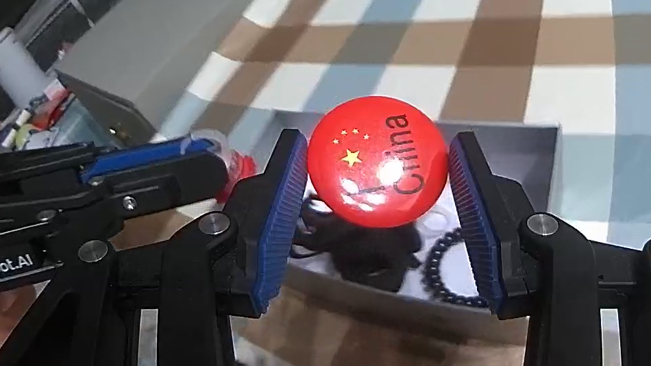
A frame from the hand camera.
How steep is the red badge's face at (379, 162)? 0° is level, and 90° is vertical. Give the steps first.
Normal (right, down, forward): [0.05, -0.32, -0.95]
Up: [-0.42, -0.53, -0.74]
Result: 32 deg
